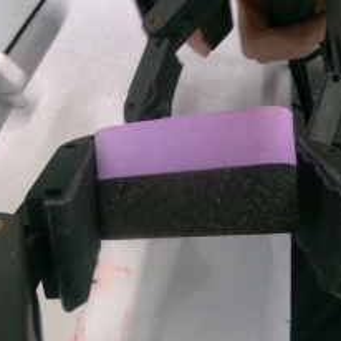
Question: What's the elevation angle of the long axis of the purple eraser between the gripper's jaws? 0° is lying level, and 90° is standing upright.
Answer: 21°.

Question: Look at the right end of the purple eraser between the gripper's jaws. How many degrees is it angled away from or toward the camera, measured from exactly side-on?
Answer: Toward the camera by 4°.

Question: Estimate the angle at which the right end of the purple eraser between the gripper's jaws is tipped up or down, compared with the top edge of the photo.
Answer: Up by 7°.

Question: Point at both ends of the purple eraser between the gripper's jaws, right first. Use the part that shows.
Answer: [294, 134] and [95, 157]

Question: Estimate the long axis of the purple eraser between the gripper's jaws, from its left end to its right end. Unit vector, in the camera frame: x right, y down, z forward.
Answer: (0.99, -0.11, -0.13)

